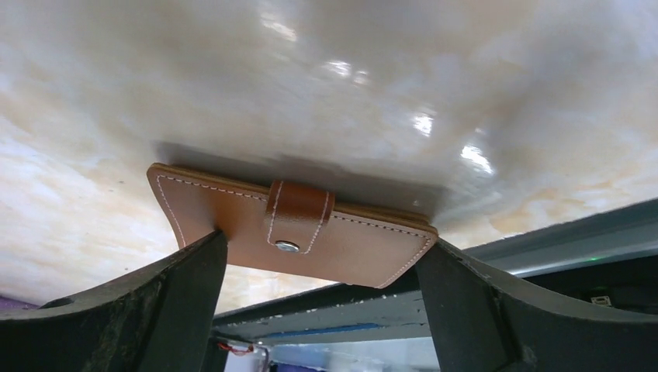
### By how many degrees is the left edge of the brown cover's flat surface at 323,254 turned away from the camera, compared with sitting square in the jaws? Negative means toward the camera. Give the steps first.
Normal (right, down, forward): [-0.12, 0.79, -0.60]
Line between the fingertips: [1.00, 0.01, 0.01]
Result: 7

